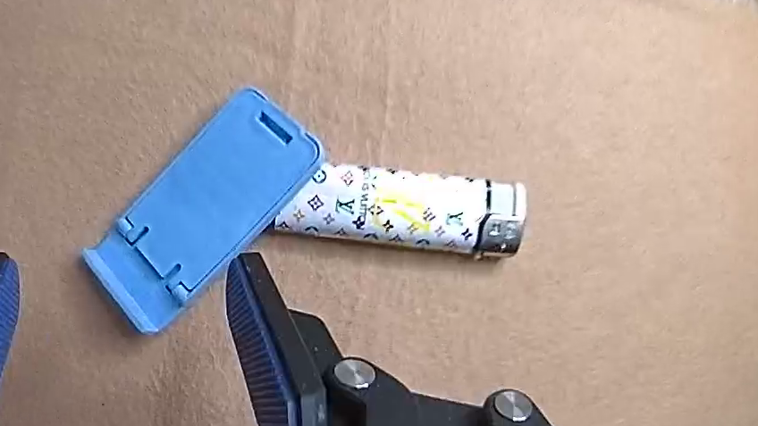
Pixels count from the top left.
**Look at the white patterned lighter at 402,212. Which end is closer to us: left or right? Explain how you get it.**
Ends: right 525,227; left 276,194
Axis, left to right (right, down, forward): x=0.98, y=0.14, z=0.15
Result: the left end

